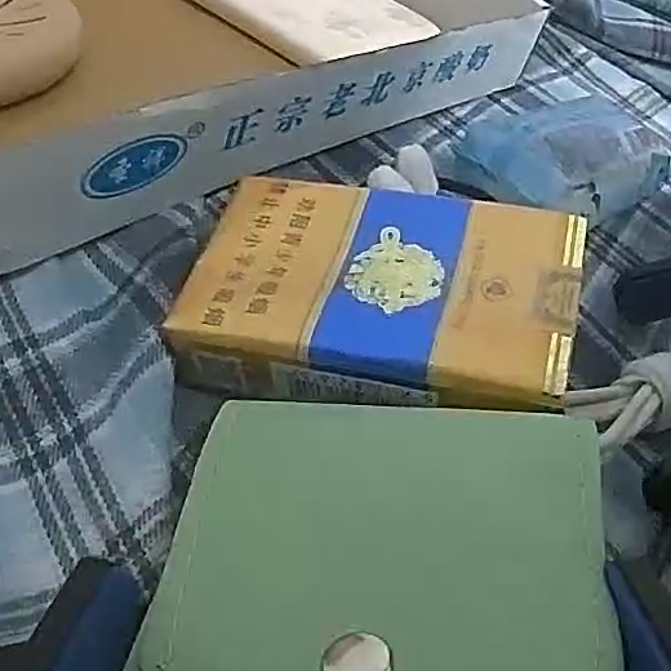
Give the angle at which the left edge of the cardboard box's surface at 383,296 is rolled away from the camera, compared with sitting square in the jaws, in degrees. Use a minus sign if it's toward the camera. 5
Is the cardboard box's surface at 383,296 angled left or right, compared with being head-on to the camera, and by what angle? left by 3 degrees
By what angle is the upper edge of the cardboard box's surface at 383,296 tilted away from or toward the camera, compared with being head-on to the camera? away by 39 degrees
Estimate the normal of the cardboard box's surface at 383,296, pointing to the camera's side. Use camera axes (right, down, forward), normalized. [-0.09, -0.58, -0.81]
